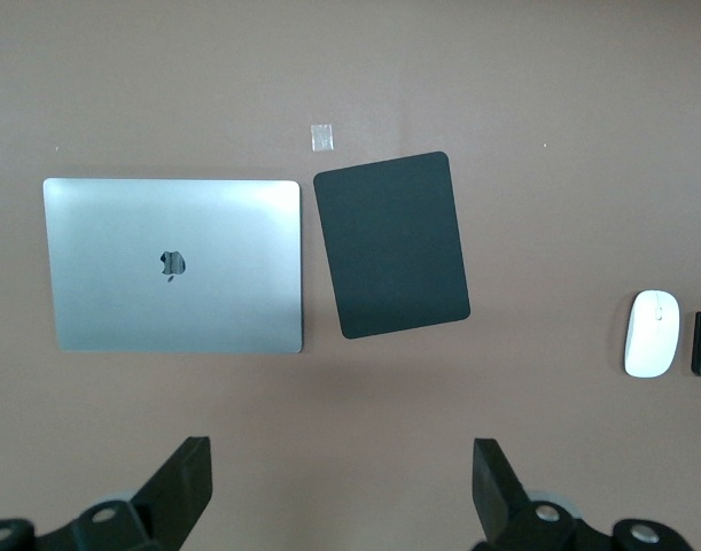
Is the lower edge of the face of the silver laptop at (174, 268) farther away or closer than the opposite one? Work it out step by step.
Normal (right, down, forward): x=-0.04, y=0.15, z=-0.99
Result: Farther away
